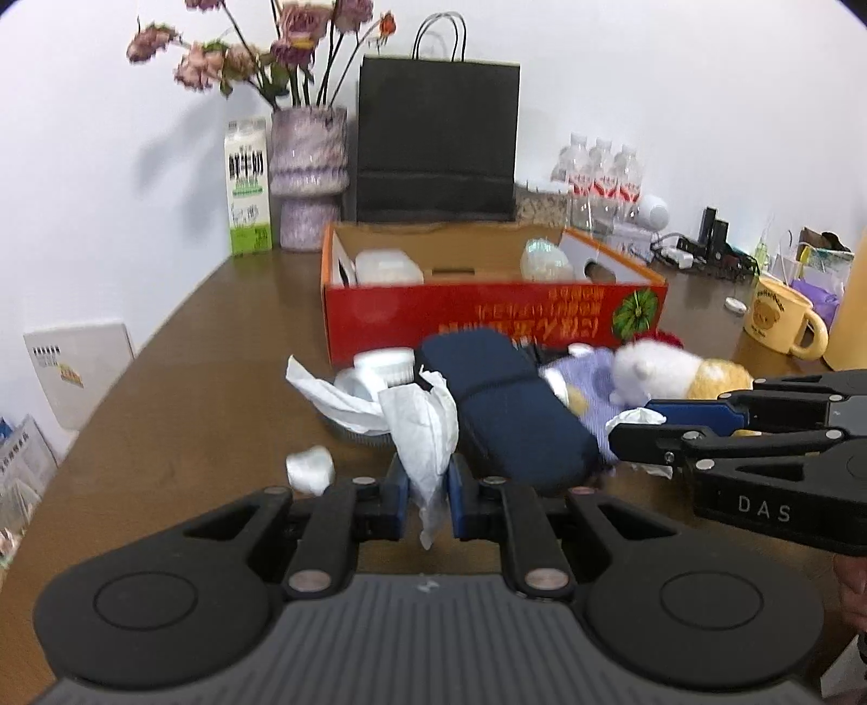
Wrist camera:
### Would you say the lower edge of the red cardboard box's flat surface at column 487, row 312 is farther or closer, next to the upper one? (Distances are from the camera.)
Farther

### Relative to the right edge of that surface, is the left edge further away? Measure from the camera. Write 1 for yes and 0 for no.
0

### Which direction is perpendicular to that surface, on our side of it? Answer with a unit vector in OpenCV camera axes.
[0.21, 0.53, -0.82]

